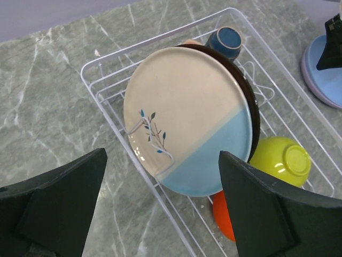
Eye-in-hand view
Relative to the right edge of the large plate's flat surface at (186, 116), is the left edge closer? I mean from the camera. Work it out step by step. Normal (right, down, forward): x=-0.59, y=0.24, z=-0.77
Result: No
